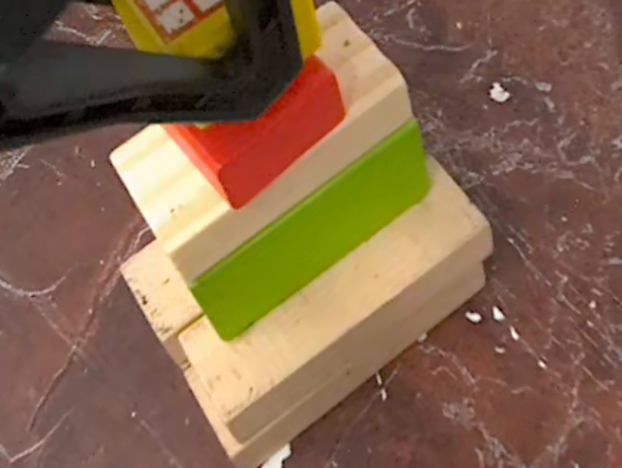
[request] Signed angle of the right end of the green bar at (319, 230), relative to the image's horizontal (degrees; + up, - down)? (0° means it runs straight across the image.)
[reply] 37
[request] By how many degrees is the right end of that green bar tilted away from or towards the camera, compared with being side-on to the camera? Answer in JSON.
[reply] {"direction": "away", "degrees": 5}
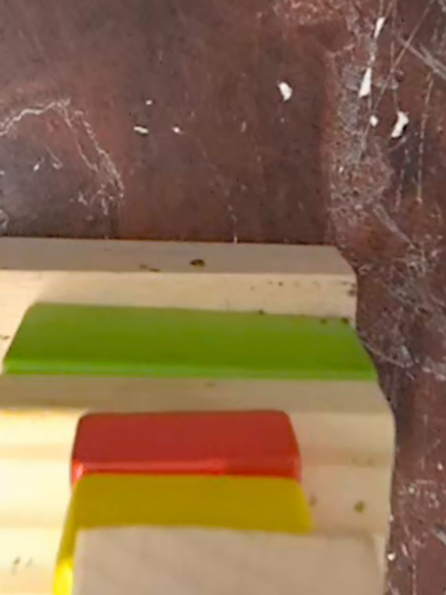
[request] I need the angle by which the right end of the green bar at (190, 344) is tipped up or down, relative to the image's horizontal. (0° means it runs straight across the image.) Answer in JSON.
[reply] {"direction": "down", "degrees": 2}
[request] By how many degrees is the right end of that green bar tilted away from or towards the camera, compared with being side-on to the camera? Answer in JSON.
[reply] {"direction": "away", "degrees": 1}
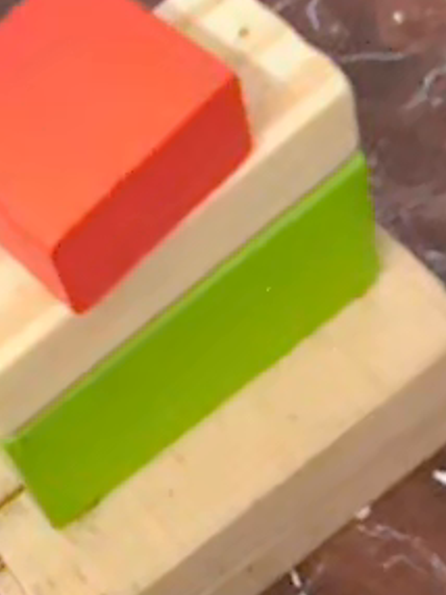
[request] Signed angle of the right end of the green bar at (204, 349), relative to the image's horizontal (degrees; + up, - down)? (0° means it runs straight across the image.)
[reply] 40
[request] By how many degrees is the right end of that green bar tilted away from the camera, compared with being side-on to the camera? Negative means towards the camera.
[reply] 9
